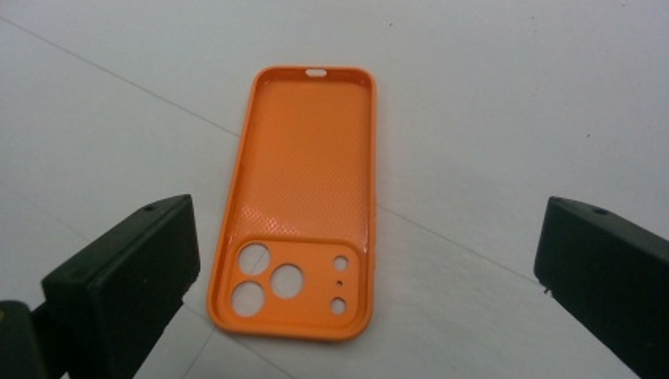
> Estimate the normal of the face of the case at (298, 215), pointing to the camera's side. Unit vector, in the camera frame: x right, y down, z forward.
[-0.04, -0.40, -0.92]
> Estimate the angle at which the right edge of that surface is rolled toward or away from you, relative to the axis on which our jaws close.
toward me by 3 degrees
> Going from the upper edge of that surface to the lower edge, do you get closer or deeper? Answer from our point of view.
closer
